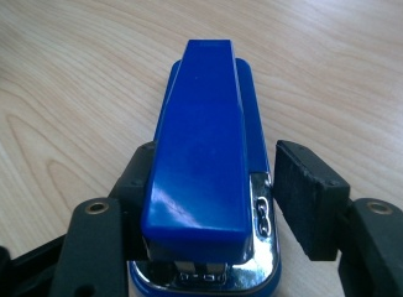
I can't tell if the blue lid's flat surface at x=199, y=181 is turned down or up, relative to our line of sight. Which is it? Up.
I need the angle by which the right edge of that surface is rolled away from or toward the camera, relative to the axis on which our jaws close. Toward the camera by 2 degrees.
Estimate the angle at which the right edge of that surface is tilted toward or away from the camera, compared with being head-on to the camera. Toward the camera by 2 degrees.
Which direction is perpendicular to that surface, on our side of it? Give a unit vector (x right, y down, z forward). [-0.03, -0.62, -0.79]
